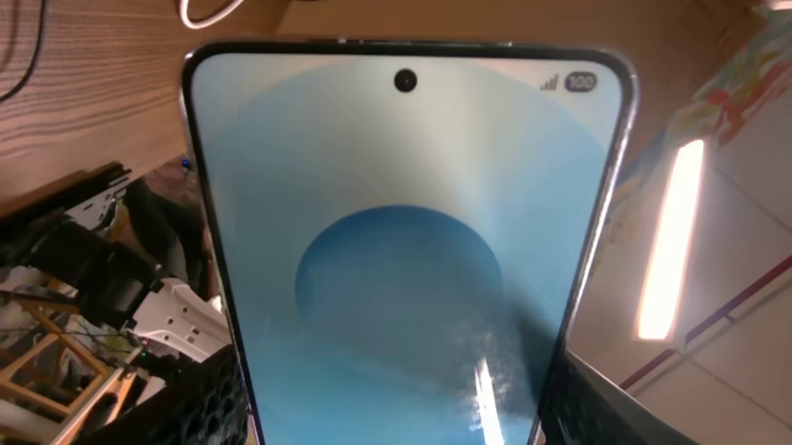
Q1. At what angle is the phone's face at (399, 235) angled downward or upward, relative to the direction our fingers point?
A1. 3° upward

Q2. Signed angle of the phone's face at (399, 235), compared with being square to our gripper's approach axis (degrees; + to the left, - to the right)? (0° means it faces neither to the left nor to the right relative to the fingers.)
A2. 0

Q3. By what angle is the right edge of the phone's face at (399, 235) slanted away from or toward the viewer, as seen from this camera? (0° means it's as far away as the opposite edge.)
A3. 0°

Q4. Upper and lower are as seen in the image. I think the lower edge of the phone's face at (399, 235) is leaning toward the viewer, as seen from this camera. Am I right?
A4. no

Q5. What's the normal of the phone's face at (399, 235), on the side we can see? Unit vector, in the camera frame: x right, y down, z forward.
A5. x=-0.01, y=0.39, z=-0.92

